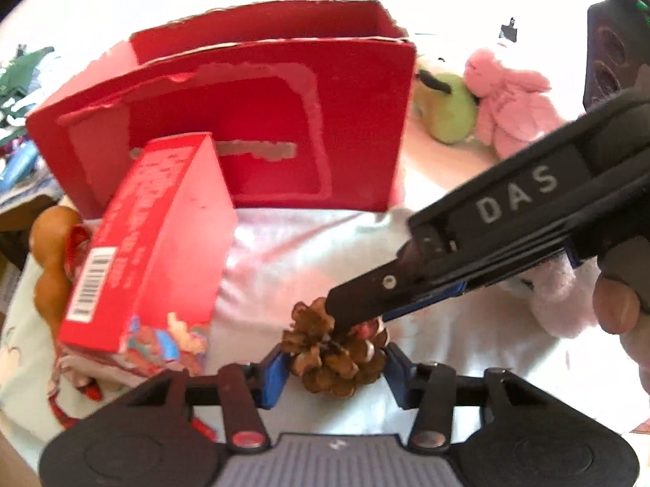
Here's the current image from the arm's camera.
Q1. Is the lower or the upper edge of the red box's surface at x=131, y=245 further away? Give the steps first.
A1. Normal (right, down, forward): [-0.01, -0.60, -0.80]
Result: The upper edge

